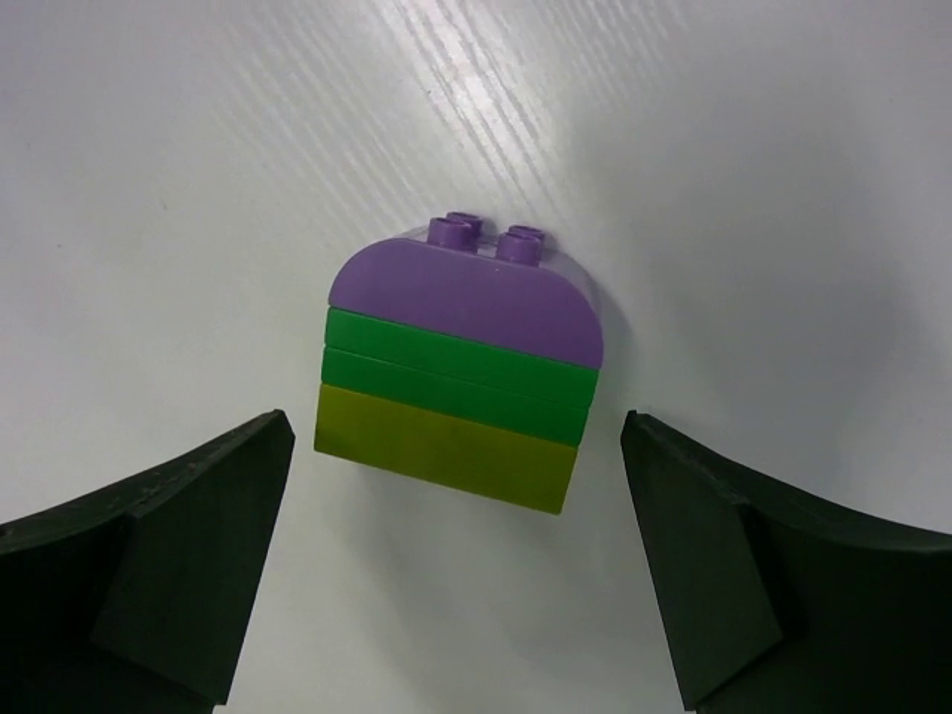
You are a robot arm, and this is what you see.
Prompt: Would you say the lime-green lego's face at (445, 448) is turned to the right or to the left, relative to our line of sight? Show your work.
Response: Normal (right, down, forward): x=-0.16, y=0.29, z=-0.94
Result: left

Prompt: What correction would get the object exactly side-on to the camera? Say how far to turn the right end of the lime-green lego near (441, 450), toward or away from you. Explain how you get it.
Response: Ends: right (568, 485); left (312, 415)
Axis, left to right (right, down, forward): x=0.96, y=0.25, z=-0.09
Result: turn it 6 degrees away from me

